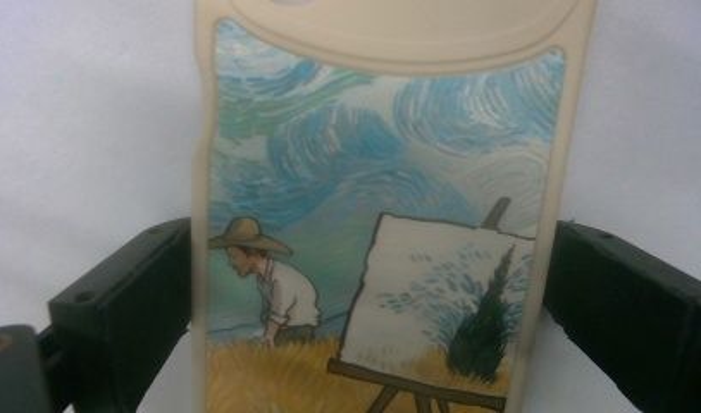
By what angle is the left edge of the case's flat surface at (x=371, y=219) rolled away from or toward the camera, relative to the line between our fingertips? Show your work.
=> Normal (right, down, forward): x=0.05, y=0.13, z=-0.99
Line between the fingertips: x=1.00, y=0.01, z=0.05
Result: 0°
